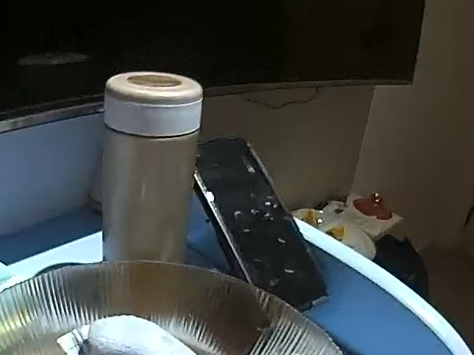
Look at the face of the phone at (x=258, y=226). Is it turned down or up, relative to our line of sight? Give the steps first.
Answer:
Normal (right, down, forward): (0.50, -0.55, -0.67)
Result: up
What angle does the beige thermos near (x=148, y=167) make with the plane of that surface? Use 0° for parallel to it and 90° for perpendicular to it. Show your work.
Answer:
Ends: upper (x=152, y=71); lower (x=143, y=264)
Axis, lower to upper (right, down, forward): (0.15, -0.89, -0.44)
Other normal: (0.50, -0.55, -0.67)
Result: 59°
